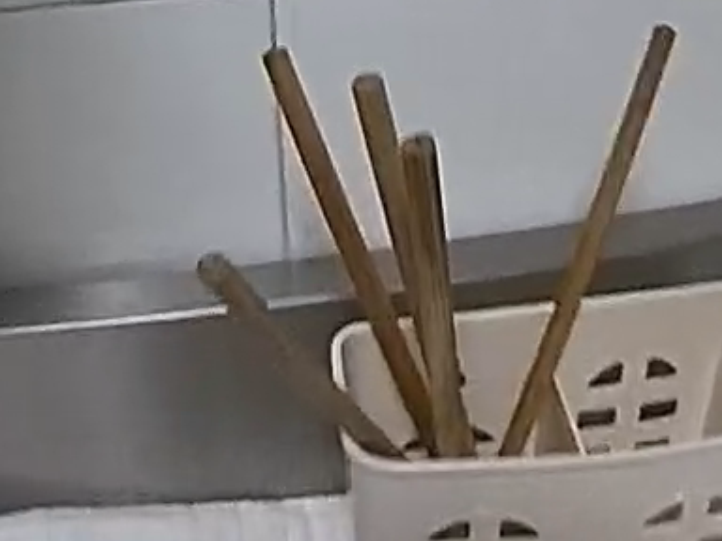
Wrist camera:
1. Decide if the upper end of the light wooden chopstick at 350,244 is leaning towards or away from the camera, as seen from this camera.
Towards
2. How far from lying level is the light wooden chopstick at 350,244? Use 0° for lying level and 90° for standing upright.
64°
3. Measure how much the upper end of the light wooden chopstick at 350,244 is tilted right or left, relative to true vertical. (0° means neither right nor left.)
21° left
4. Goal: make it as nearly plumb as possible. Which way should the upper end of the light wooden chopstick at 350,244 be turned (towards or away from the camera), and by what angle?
Turn it 17° towards the camera
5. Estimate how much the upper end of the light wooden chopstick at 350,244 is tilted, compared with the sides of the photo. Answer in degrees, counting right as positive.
-23
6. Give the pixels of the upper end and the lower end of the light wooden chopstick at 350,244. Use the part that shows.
270,50 and 432,436
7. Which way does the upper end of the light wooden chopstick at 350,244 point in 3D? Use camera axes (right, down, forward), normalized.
[-0.37, -0.88, -0.31]
